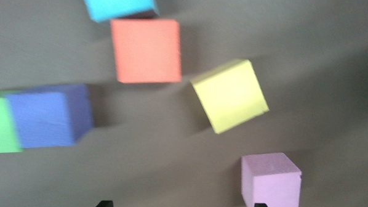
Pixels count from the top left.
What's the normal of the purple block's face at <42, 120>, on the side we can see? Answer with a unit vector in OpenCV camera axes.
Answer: (0.01, 0.19, -0.98)
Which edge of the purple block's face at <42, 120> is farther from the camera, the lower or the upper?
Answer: The lower edge.
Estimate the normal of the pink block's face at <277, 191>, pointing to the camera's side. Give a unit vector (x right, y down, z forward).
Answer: (-0.01, 0.19, -0.98)
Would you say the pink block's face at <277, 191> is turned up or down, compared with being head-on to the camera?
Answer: Down.
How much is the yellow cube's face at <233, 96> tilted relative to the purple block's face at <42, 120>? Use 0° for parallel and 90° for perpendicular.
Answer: 2 degrees.
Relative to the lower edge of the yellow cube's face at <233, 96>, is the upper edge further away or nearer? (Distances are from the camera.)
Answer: Nearer.
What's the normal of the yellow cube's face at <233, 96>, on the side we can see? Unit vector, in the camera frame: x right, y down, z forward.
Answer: (0.03, 0.22, -0.97)
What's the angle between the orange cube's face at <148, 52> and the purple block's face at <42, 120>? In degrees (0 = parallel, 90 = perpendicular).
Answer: 1 degree.
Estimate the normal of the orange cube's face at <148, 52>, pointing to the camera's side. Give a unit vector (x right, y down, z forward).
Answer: (0.02, 0.21, -0.98)
